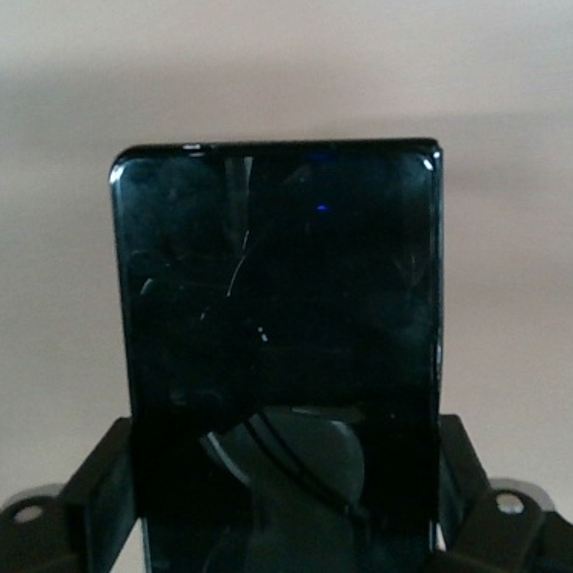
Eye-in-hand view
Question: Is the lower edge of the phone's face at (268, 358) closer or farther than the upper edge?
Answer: farther

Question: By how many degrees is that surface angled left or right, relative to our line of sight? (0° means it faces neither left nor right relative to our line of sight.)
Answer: 7° left

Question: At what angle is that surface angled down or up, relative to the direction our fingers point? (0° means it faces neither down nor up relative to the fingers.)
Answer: 4° down

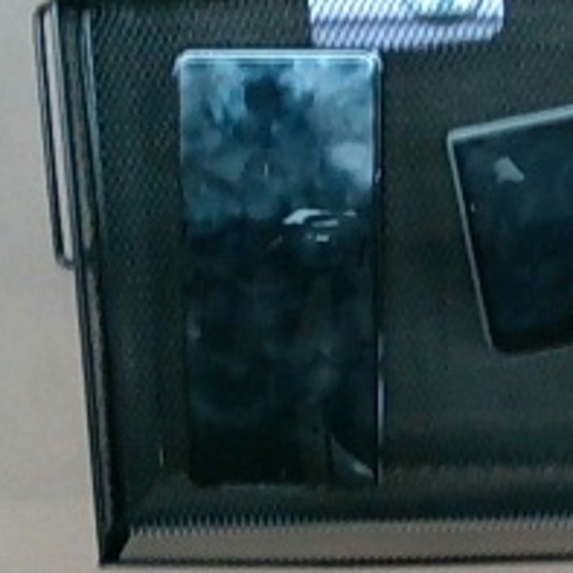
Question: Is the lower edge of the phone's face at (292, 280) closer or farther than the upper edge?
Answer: farther

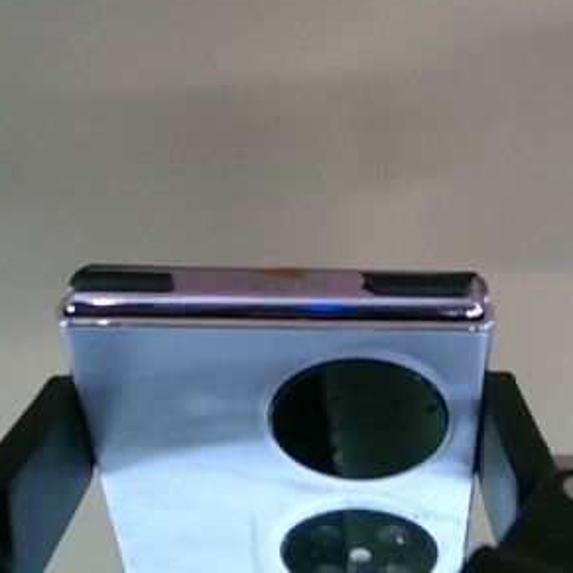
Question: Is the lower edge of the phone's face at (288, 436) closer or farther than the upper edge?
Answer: farther

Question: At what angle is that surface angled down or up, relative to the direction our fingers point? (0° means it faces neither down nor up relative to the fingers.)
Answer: 23° down

